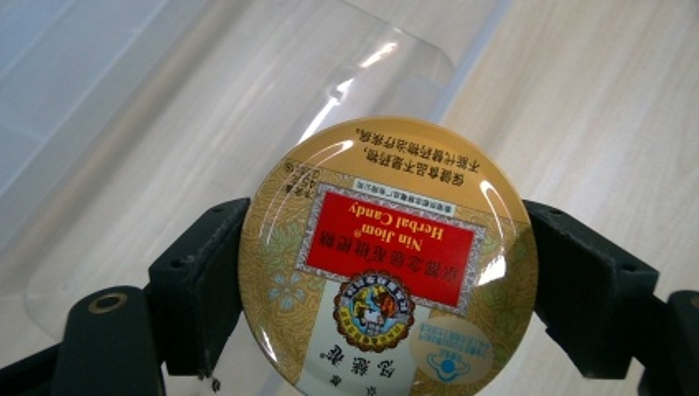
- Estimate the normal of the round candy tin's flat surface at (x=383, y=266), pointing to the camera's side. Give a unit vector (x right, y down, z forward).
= x=0.00, y=-0.08, z=-1.00
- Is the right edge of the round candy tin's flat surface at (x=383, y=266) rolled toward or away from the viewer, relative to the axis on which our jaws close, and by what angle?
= 0 degrees
